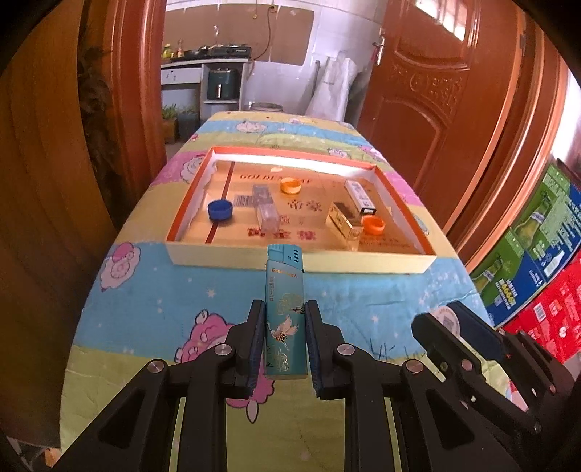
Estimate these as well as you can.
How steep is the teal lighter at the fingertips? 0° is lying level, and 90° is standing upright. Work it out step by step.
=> Ends: upper (285, 244); lower (284, 379)
Axis, lower to upper (right, down, forward): (0.00, -0.80, 0.60)
Up: (0.15, -0.71, -0.68)
Result: 9°.
